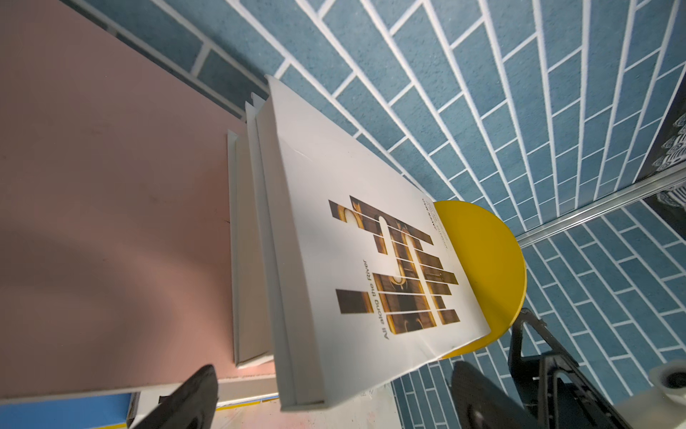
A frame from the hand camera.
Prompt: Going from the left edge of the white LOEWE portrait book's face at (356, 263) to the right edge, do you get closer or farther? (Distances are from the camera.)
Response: Farther.

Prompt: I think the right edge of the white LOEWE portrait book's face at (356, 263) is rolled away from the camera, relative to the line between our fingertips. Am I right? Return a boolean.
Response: True

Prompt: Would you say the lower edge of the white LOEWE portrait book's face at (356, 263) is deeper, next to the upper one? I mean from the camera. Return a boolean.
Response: False

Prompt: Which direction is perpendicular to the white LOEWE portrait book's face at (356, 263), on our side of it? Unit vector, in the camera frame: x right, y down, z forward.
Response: [0.72, -0.51, -0.48]

